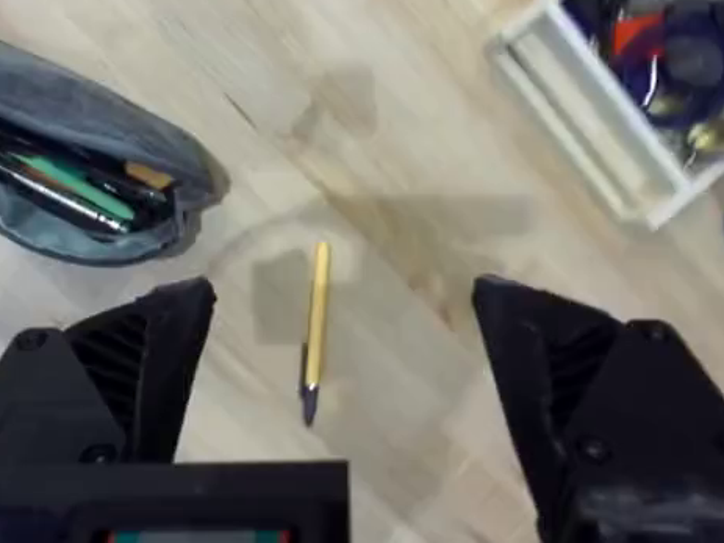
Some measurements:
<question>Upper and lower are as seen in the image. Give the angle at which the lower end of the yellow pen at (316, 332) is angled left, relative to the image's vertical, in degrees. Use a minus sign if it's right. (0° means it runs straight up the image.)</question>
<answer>6</answer>
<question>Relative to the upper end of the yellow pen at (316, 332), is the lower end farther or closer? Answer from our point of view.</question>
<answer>farther</answer>
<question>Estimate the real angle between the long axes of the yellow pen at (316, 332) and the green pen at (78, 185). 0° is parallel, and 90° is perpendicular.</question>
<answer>63°</answer>
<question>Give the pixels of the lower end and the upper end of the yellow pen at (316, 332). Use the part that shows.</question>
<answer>(306, 426) and (325, 243)</answer>
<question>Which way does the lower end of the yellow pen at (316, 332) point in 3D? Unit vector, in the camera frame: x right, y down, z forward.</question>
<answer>x=-0.11, y=0.99, z=0.10</answer>
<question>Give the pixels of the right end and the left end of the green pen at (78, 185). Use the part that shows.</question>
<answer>(134, 218) and (18, 150)</answer>
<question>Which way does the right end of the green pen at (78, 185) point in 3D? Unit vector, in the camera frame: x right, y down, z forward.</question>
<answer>x=0.81, y=0.51, z=0.27</answer>
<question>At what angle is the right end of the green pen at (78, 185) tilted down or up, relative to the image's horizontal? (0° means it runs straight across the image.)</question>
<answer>down by 31°</answer>
